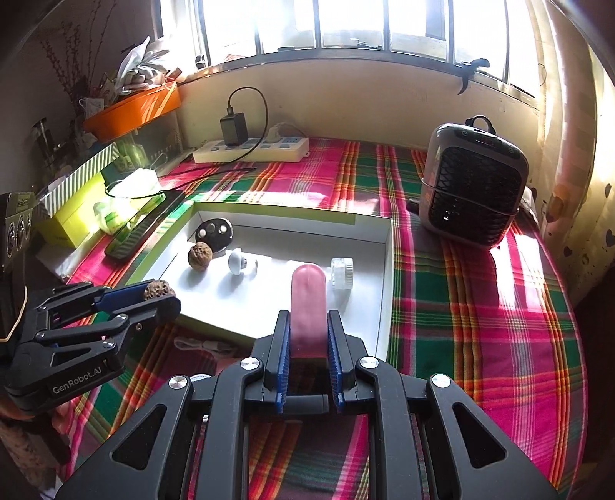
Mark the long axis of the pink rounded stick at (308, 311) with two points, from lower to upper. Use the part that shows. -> (309, 357) and (308, 264)
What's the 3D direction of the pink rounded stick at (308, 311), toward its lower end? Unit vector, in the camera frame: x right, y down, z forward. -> (0.01, 0.89, -0.46)
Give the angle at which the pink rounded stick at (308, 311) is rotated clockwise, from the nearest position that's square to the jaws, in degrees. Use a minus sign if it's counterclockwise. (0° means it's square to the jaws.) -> -1
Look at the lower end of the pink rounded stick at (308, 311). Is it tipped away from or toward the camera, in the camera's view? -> Toward
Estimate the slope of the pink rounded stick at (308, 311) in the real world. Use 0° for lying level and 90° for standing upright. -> 18 degrees
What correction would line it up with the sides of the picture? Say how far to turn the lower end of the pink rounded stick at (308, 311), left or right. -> Turn it left by 1 degree
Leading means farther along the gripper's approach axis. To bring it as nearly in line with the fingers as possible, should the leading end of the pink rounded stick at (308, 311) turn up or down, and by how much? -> Turn it down by 50 degrees
